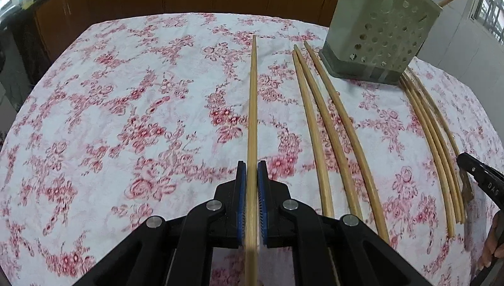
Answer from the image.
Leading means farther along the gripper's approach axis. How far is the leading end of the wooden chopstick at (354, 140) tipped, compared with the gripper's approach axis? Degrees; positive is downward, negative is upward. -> -37
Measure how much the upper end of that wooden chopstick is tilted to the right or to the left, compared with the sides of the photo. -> 22 deg to the left
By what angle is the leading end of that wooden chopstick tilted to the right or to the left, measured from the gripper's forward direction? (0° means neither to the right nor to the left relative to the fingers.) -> 7 deg to the left
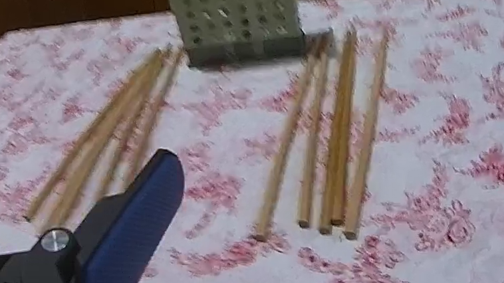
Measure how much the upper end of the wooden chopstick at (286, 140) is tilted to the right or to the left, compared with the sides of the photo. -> 17 deg to the right
